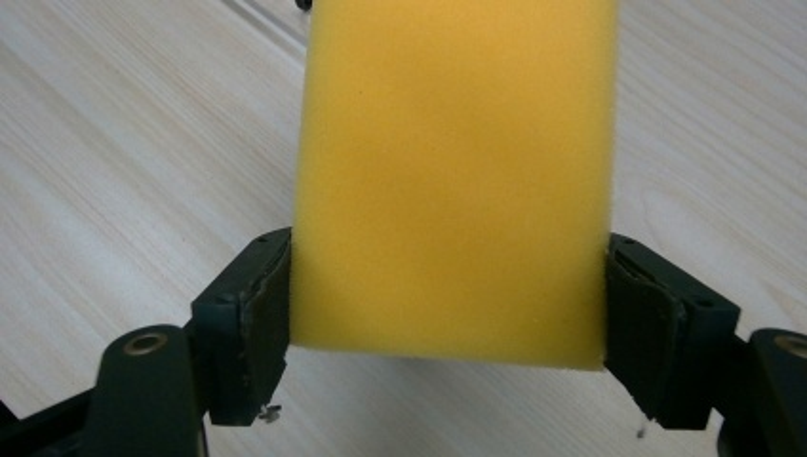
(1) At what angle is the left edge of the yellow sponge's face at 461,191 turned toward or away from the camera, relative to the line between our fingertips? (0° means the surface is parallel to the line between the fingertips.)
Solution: Away from the camera by 3°.
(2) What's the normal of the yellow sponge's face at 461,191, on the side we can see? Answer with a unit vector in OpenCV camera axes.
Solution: [-0.05, -0.03, -1.00]
